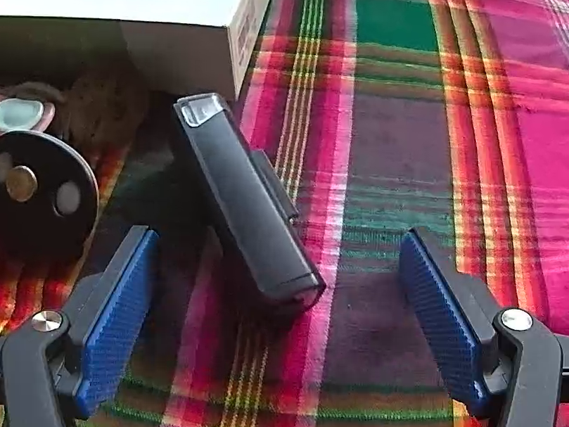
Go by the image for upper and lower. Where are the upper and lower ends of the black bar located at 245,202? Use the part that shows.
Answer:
192,92 and 301,311
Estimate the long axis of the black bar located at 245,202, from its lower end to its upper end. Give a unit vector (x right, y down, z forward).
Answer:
(-0.44, -0.81, 0.39)
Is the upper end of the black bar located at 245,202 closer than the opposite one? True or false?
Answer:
False
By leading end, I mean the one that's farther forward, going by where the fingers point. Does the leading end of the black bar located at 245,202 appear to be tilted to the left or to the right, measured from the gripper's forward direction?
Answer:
Left
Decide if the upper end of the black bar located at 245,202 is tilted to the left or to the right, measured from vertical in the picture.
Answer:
Left
